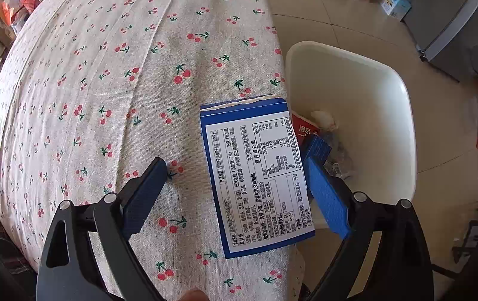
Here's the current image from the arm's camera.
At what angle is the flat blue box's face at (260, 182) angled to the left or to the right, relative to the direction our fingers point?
1 degree right
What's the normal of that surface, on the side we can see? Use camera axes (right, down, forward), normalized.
(0.05, -0.16, -0.99)
